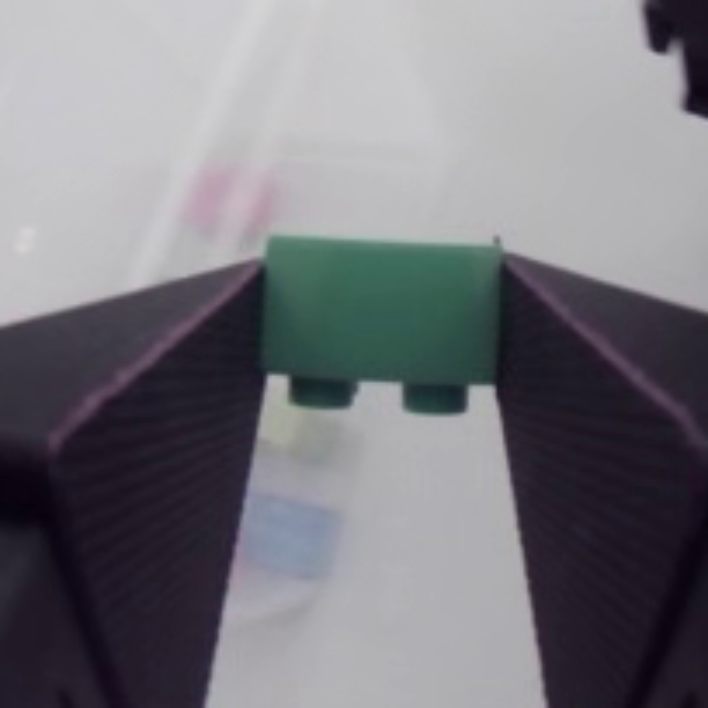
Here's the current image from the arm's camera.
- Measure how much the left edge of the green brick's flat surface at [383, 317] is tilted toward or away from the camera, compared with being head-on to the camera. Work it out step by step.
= Normal (right, down, forward): x=-0.06, y=0.11, z=-0.99
Result: Away from the camera by 1 degree
